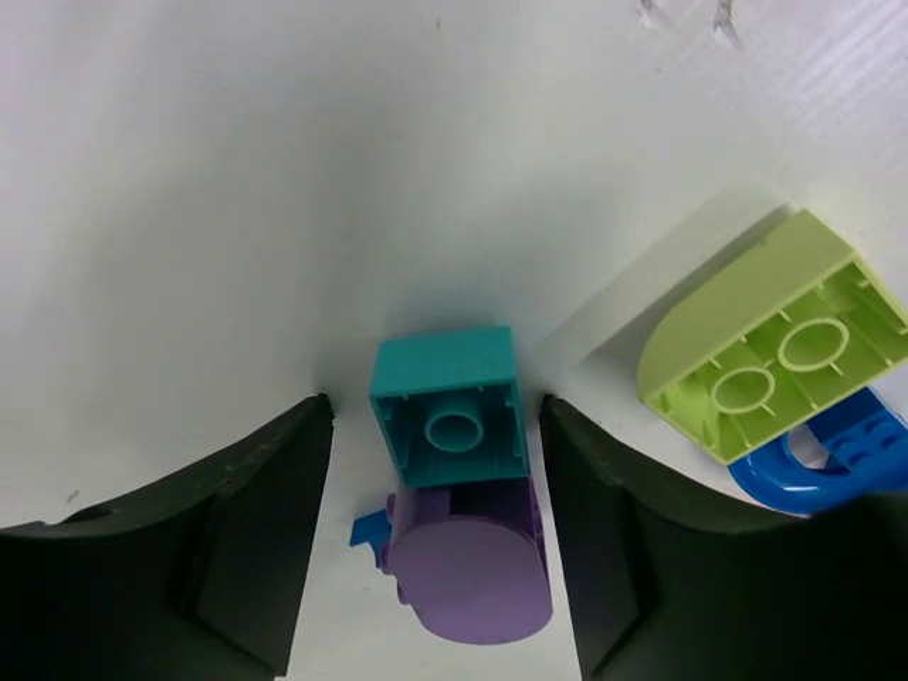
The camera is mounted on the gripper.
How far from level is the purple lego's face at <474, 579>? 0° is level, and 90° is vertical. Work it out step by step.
Normal (right, down, forward): x=-0.05, y=0.54, z=-0.84
Up: x=-0.04, y=0.60, z=-0.80
Result: 4°.
